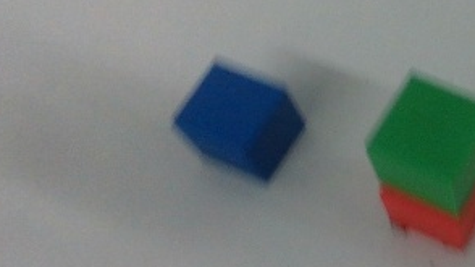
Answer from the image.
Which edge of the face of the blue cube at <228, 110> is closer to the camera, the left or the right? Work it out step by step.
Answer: Normal (right, down, forward): [-0.29, -0.48, -0.83]
Result: Right.
